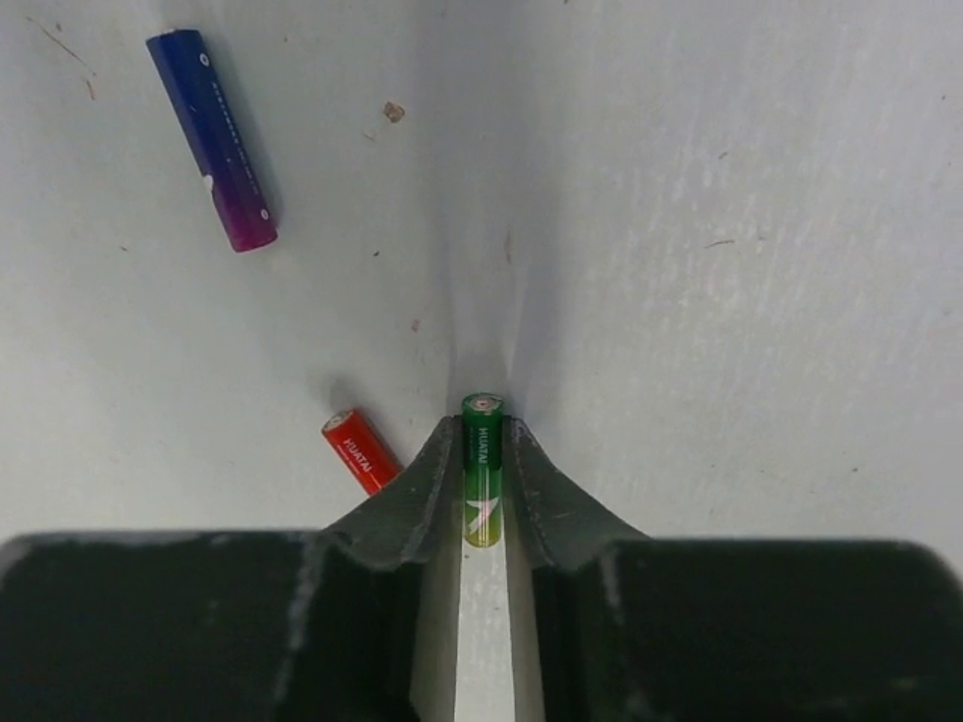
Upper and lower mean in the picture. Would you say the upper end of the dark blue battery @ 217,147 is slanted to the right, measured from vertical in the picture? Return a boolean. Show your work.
Ends: upper 171,30; lower 257,247
Result: false
